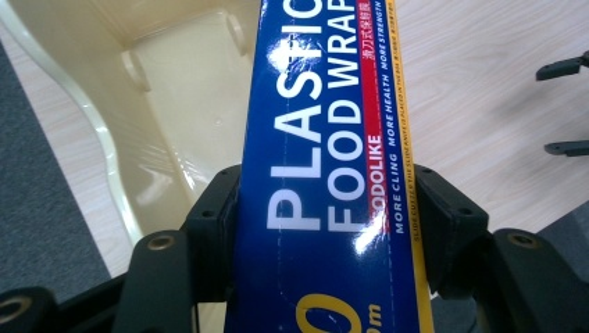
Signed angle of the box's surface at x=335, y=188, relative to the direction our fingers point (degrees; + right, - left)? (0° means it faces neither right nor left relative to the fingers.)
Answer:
-2
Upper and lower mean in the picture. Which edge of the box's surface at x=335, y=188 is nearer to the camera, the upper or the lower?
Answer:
Lower.
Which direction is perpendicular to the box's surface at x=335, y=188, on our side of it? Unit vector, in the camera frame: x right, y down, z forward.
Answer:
x=-0.02, y=-0.37, z=-0.93
